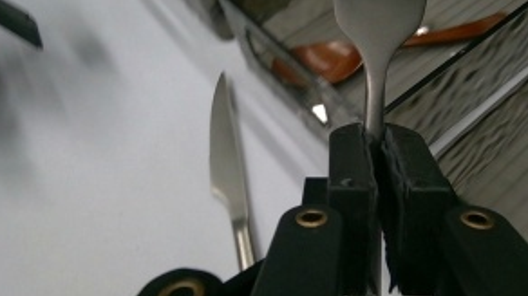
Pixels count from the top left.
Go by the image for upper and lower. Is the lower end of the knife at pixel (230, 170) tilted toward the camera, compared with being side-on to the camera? Yes.
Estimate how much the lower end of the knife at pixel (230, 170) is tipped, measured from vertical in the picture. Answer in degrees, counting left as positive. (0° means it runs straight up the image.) -9
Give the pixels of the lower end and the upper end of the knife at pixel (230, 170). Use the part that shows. (246, 269) and (214, 75)
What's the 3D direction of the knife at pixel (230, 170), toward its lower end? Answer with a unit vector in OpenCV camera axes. (0.19, 0.82, -0.54)
